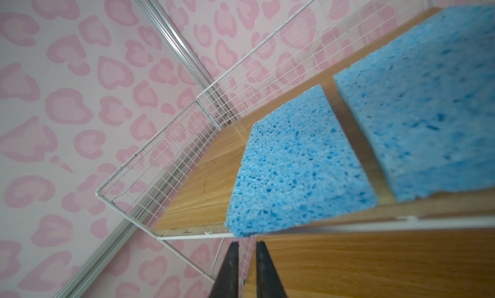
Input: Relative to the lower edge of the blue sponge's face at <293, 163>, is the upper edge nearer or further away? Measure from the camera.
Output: further away
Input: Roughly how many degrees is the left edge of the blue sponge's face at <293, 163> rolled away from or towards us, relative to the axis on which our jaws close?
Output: 34 degrees away
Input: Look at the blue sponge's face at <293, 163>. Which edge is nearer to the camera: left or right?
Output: right
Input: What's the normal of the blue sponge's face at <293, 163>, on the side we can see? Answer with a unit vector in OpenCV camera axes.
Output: [-0.56, -0.72, -0.42]
